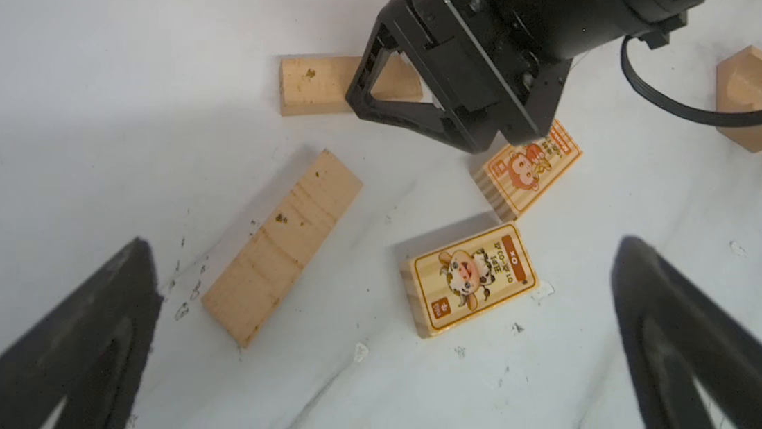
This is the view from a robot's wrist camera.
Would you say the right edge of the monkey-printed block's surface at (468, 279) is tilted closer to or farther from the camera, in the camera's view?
Farther
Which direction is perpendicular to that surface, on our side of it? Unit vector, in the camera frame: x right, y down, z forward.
x=0.25, y=-0.21, z=-0.95
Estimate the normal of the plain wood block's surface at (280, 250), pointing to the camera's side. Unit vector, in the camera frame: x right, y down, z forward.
x=0.27, y=-0.20, z=-0.94
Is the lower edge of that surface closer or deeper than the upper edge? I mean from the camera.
Closer
